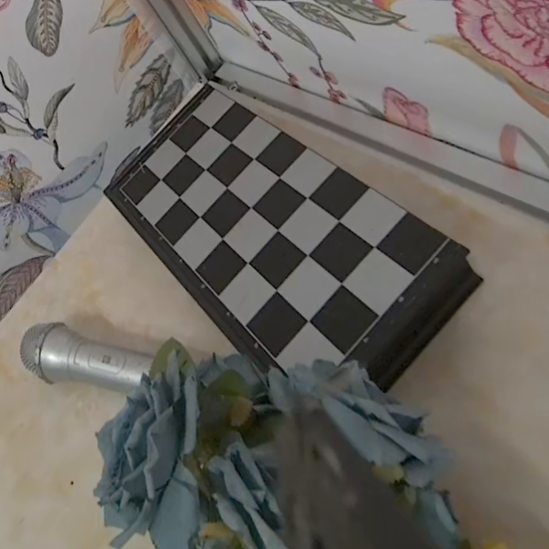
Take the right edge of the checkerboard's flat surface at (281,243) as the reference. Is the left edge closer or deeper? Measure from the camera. deeper
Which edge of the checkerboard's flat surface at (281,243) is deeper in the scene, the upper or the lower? upper
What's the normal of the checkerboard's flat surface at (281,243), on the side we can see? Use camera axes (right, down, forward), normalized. x=-0.40, y=-0.47, z=-0.79
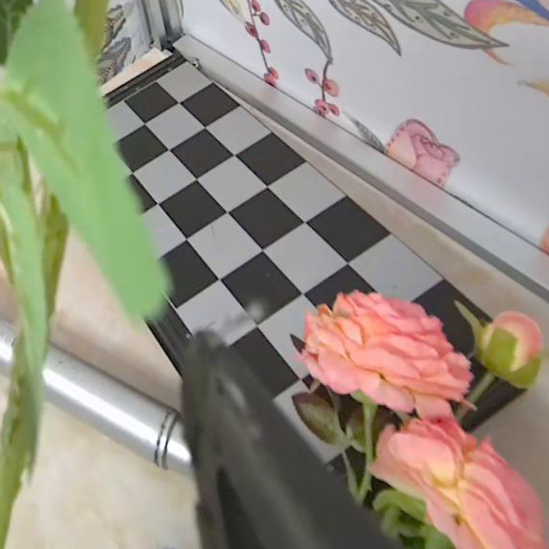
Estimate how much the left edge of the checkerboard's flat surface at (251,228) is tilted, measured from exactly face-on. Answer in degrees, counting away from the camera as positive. 5
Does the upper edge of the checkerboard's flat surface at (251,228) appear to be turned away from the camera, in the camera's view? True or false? true
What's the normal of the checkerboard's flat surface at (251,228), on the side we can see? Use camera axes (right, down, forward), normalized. x=-0.04, y=-0.54, z=-0.84
